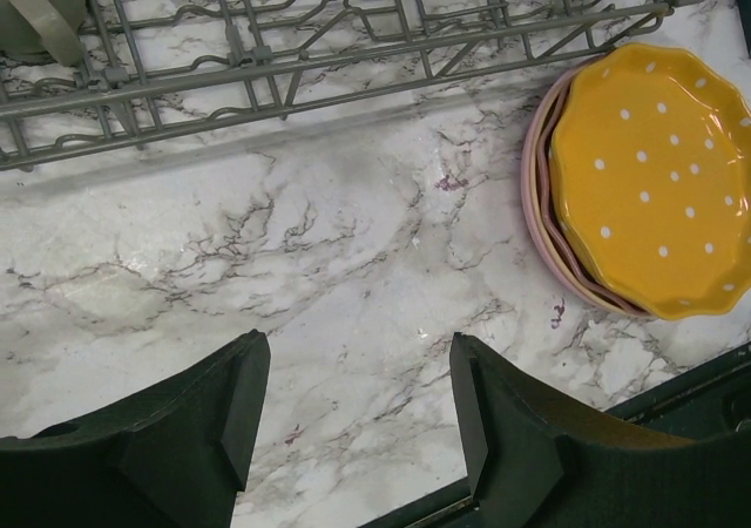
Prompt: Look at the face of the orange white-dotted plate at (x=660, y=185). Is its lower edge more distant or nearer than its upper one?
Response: Nearer.

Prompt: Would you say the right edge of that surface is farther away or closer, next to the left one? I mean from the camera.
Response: Farther away.

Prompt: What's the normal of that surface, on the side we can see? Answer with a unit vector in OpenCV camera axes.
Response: [0.27, -0.14, -0.95]

